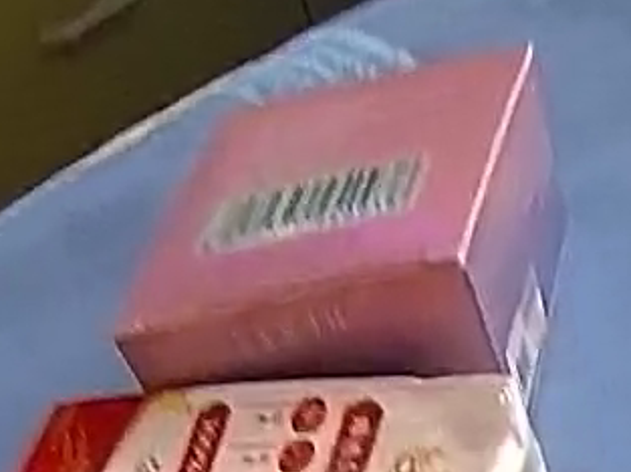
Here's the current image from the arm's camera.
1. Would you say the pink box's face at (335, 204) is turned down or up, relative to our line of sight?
up
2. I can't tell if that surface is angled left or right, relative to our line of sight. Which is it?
left
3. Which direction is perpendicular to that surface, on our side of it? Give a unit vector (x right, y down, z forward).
(-0.36, -0.75, -0.56)
